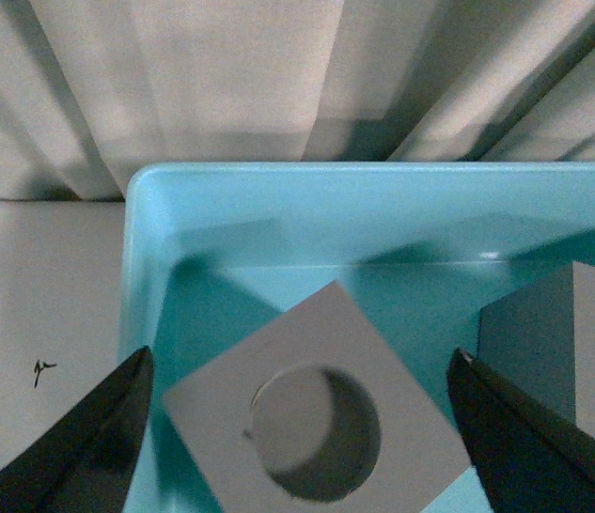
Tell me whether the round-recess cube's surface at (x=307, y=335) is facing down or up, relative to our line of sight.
up
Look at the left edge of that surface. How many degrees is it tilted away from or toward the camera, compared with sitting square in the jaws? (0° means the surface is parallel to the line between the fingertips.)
0°
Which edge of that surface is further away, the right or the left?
the right edge
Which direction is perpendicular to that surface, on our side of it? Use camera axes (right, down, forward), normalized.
x=0.12, y=-0.42, z=-0.90
